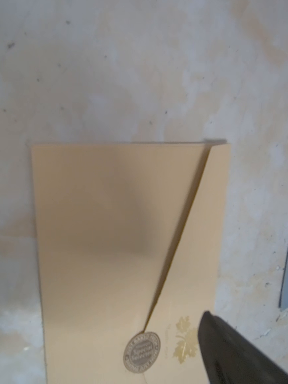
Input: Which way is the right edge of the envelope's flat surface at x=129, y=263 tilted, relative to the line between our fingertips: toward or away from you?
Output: away from me
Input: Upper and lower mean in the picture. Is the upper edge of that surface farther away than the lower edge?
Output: no
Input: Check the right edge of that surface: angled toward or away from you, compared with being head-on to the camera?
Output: away from me
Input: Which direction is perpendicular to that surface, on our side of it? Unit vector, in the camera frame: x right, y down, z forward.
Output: (0.56, 0.16, -0.81)
